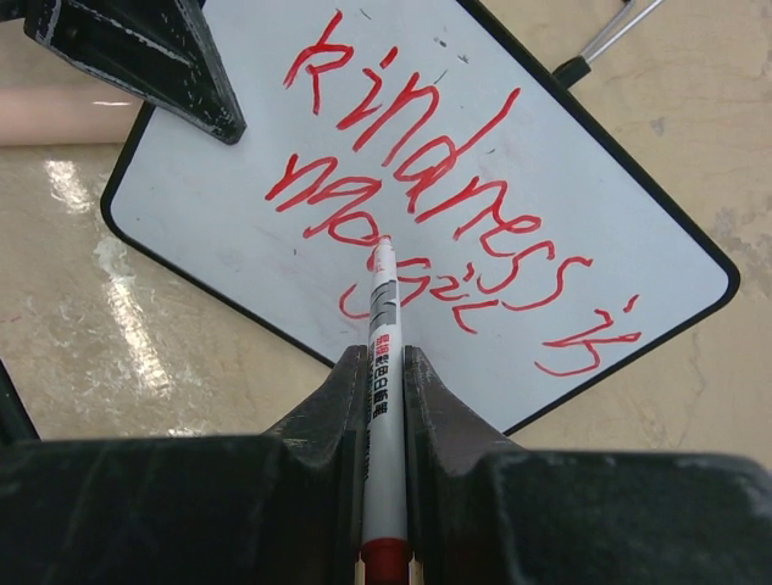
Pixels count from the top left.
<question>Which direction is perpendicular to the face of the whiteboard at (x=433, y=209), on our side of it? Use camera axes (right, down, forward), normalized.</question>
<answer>(-0.08, 0.59, -0.81)</answer>
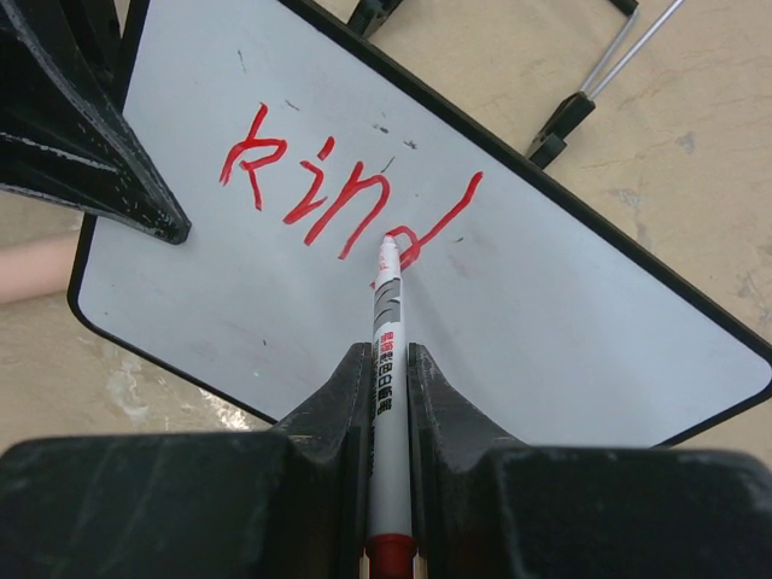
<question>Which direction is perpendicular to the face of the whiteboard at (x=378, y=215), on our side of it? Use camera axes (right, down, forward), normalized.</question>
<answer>(-0.24, 0.61, -0.76)</answer>
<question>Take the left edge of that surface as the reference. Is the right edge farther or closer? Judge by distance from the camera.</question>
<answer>Closer.</answer>
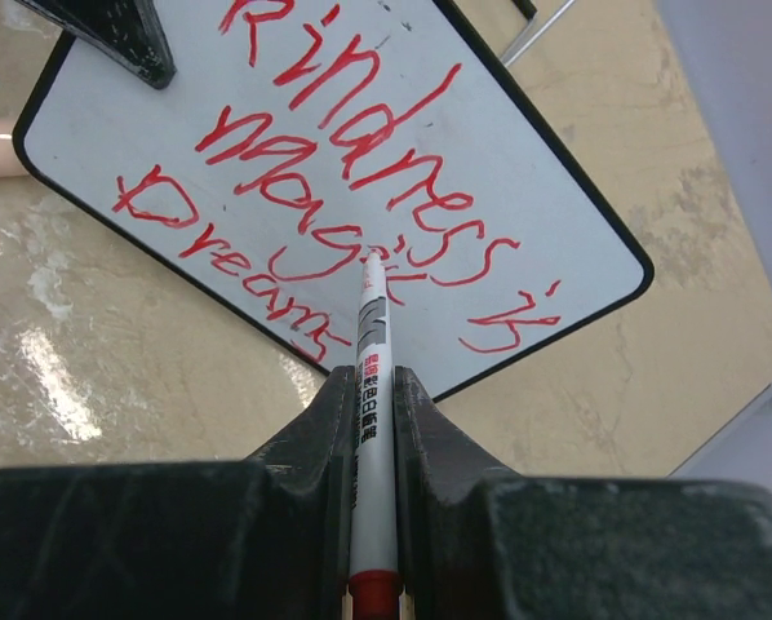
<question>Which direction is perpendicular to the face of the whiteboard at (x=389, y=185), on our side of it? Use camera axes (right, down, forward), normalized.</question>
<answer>(-0.12, 0.66, -0.74)</answer>
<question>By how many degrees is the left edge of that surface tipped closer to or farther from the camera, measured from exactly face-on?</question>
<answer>7° farther.</answer>
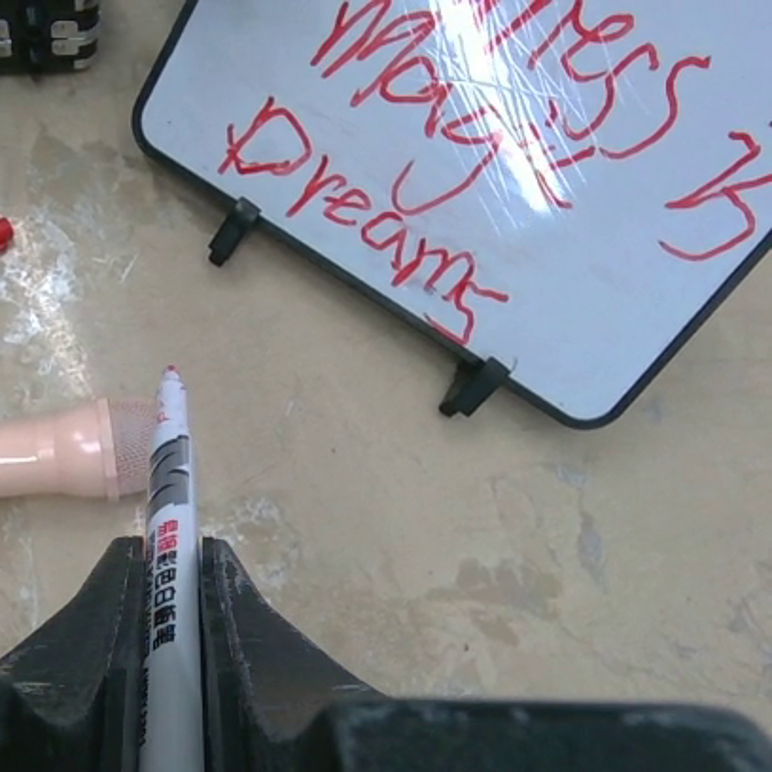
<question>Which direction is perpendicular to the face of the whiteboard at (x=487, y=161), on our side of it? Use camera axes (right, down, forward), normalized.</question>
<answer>(0.01, 0.18, -0.98)</answer>
